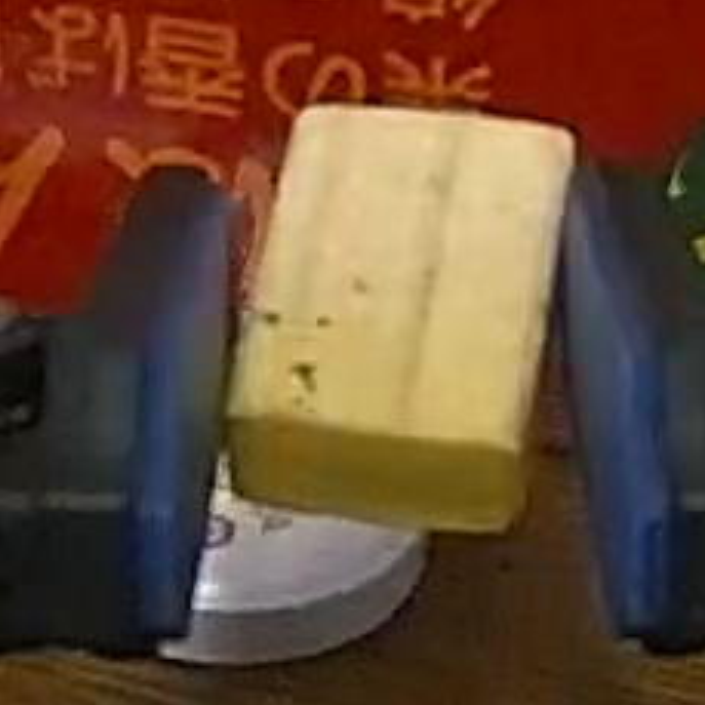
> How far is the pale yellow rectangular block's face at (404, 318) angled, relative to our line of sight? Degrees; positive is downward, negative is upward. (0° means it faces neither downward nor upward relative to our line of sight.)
-41
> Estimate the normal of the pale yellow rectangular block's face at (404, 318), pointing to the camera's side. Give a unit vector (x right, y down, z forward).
[0.04, -0.64, -0.77]
